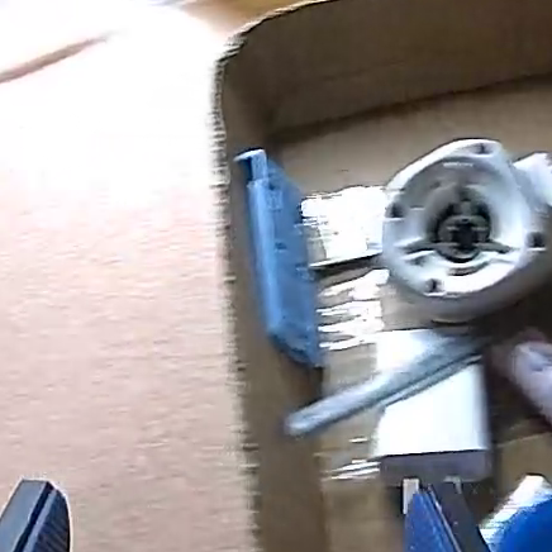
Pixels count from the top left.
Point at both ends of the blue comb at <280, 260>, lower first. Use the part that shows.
<299, 372> and <260, 149>

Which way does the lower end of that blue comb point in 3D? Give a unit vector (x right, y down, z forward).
(0.16, 0.91, -0.37)

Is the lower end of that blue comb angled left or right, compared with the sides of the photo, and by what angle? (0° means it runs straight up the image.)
10 degrees right

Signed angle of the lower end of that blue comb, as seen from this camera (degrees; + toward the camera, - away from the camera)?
23

